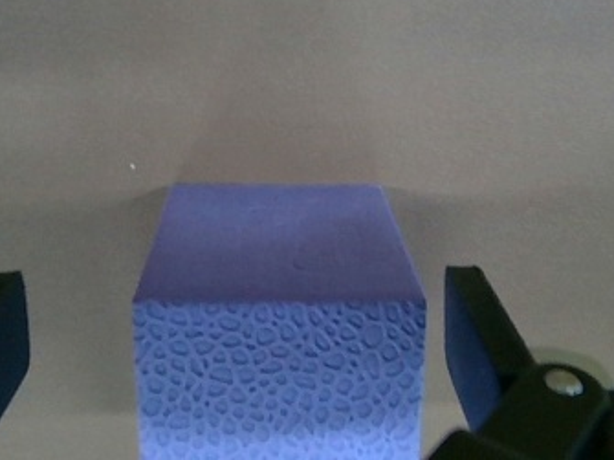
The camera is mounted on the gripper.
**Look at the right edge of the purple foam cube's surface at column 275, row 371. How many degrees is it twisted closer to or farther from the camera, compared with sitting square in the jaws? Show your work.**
Normal (right, down, forward): x=0.04, y=0.42, z=-0.90
Line between the fingertips: x=1.00, y=-0.02, z=0.04
Result: 0 degrees

